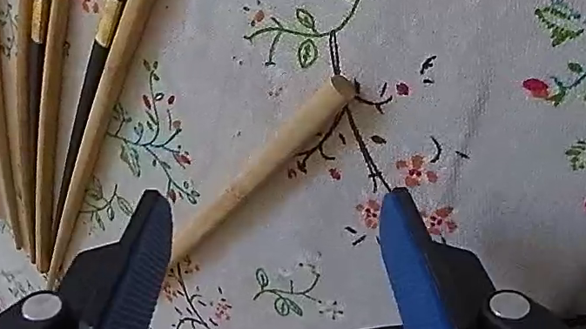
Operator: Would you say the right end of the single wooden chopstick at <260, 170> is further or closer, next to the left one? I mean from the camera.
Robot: closer
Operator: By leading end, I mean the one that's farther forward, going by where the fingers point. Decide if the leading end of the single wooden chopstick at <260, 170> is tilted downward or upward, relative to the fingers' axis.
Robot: down
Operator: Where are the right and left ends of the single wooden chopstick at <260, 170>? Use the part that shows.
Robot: <350, 79> and <167, 260>
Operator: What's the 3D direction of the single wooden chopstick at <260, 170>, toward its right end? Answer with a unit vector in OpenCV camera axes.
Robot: x=0.54, y=-0.51, z=-0.67
